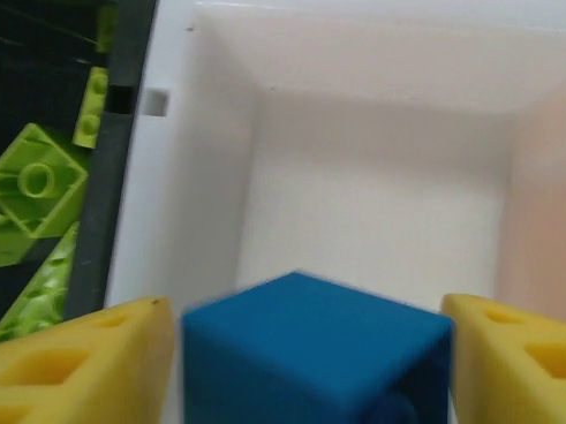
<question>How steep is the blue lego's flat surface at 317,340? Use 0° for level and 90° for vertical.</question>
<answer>69 degrees</answer>
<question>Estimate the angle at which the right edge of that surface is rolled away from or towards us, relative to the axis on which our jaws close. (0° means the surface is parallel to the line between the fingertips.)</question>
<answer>1 degree away from us</answer>
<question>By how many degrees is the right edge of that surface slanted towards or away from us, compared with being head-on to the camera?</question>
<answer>2 degrees away from us</answer>
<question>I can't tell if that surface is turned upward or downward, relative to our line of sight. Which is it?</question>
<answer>upward</answer>
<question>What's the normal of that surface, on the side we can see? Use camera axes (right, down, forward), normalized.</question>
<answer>[-0.01, -0.93, -0.36]</answer>
